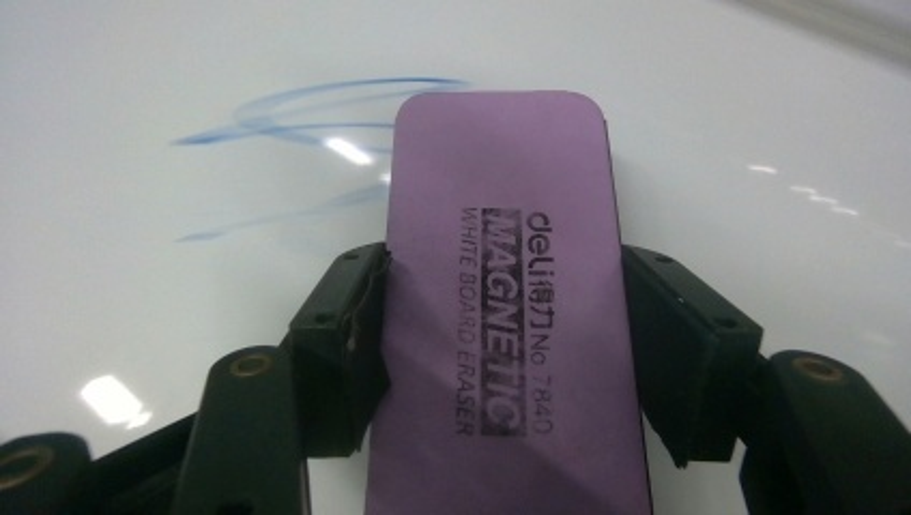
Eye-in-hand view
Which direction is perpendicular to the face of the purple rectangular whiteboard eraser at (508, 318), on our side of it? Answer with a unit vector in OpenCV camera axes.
[-0.06, -0.29, -0.95]
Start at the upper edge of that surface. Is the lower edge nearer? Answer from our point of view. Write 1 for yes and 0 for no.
1
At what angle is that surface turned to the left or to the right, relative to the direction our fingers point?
Left by 5 degrees
